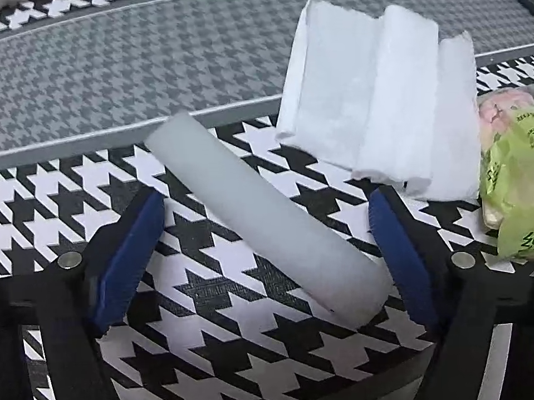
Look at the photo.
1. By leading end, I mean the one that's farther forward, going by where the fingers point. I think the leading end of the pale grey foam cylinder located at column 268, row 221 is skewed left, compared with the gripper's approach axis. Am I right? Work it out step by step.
Ends: left column 160, row 123; right column 381, row 309
Axis, right to left (right, down, forward): (-0.74, -0.63, 0.23)
Fingers: (-0.02, -0.53, 0.85)
Result: yes
